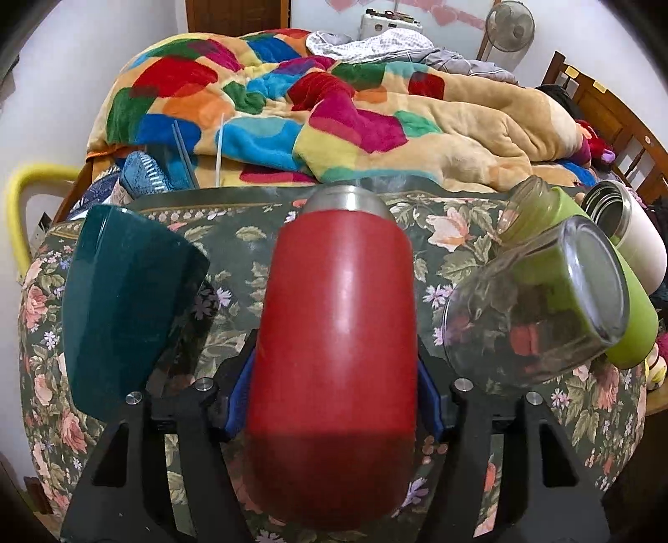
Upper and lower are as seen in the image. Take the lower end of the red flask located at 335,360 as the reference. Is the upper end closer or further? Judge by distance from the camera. further
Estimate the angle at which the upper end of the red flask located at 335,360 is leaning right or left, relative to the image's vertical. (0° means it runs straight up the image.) 5 deg right
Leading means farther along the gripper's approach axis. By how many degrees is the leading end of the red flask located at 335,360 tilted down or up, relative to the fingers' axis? 45 deg up
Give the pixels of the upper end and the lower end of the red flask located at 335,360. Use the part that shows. 350,186 and 317,528
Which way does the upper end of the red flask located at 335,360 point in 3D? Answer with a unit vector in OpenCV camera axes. (0.09, -0.87, 0.49)
